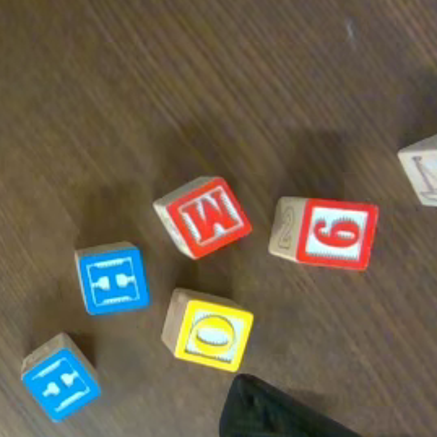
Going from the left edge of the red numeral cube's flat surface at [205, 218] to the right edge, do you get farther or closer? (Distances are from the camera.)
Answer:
farther
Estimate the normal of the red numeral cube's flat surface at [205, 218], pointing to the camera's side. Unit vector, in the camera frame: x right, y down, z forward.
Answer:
[0.29, 0.07, -0.95]
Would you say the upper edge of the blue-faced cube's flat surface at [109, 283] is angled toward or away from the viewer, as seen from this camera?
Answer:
toward
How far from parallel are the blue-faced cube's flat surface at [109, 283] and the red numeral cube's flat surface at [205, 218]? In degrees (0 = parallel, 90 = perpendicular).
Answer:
0°
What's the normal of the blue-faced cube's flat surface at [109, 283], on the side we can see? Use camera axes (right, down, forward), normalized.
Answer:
[0.29, 0.07, -0.95]
